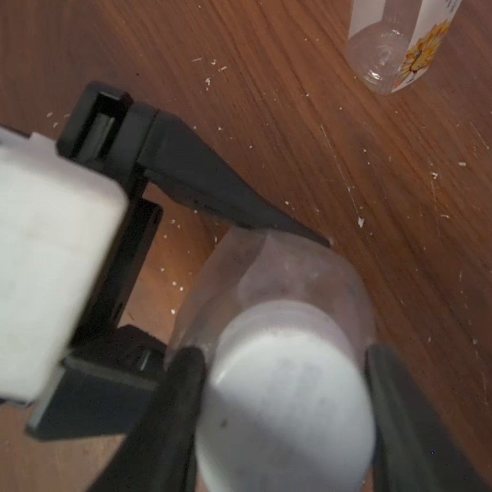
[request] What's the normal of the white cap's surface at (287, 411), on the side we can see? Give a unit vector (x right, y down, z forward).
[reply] (0.00, 0.16, -0.99)
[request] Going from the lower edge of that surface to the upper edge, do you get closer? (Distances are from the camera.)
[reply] Yes
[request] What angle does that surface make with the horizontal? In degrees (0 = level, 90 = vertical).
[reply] 21 degrees
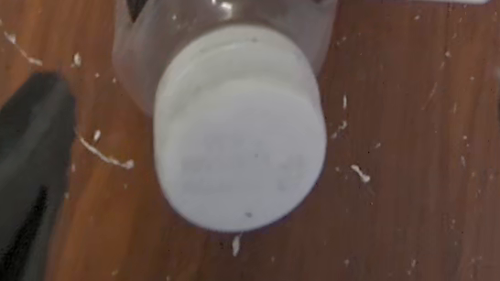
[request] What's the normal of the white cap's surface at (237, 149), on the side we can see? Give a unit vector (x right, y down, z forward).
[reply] (0.14, 0.62, -0.77)
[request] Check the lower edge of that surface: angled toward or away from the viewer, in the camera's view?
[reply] Away
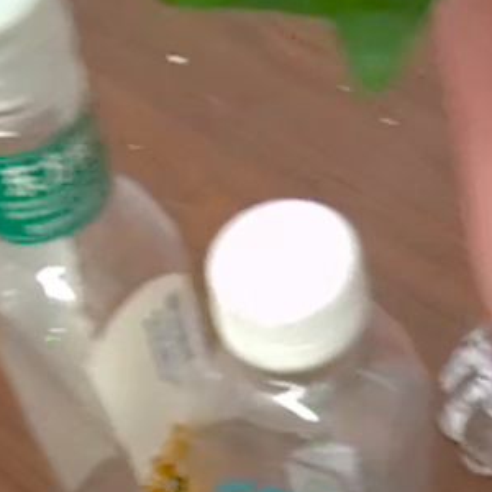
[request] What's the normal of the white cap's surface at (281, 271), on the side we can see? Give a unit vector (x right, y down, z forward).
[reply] (-0.14, -0.66, -0.74)
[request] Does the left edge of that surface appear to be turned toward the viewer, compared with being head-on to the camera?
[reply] No
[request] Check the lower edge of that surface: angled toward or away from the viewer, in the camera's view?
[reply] Toward
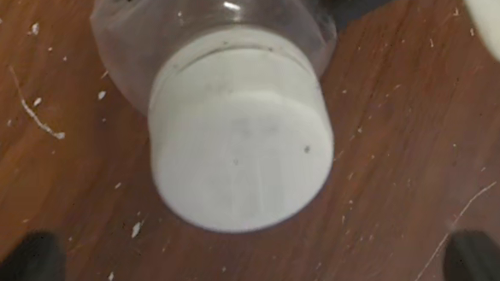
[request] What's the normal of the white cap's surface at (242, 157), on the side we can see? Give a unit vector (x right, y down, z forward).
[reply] (0.12, 0.61, -0.78)
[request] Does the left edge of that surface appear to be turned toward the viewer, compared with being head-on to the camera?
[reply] Yes
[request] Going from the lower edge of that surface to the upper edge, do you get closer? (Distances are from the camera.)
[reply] Yes
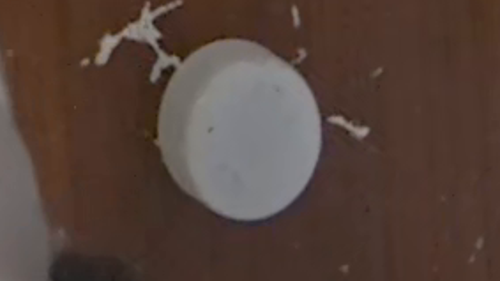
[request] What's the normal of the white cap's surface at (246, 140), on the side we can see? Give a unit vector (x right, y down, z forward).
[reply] (0.57, 0.34, -0.74)
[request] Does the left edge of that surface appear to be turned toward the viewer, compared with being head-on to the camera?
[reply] Yes
